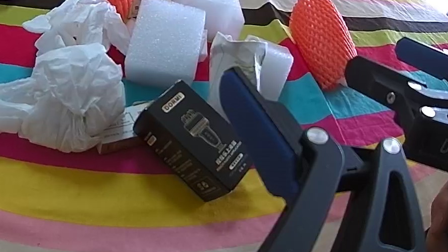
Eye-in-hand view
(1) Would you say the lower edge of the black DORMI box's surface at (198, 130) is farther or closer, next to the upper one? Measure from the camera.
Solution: closer
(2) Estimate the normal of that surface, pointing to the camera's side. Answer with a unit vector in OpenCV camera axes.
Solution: [0.42, -0.38, -0.82]
